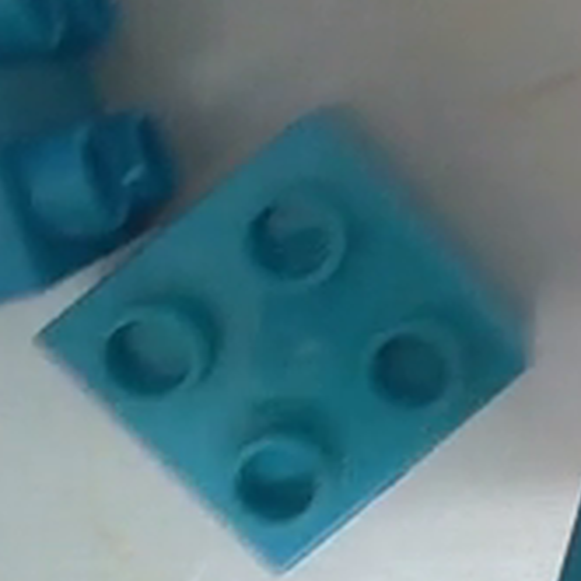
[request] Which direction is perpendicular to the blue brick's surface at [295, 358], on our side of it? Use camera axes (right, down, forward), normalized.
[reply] [-0.10, 0.21, -0.97]
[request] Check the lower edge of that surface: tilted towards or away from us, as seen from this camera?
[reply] Away from us
